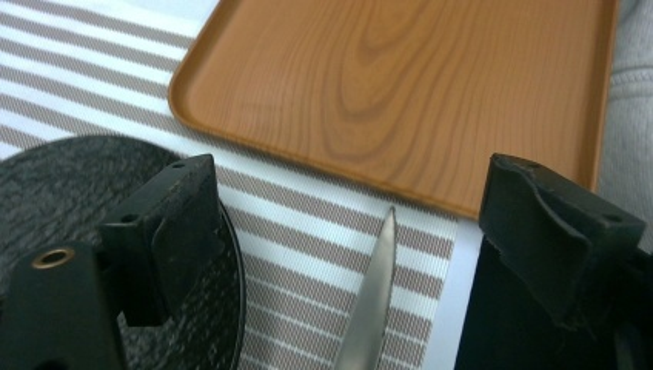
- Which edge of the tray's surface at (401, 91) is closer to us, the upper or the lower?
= The lower edge.
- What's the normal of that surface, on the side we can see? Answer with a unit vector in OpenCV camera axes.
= x=-0.07, y=-0.34, z=-0.94
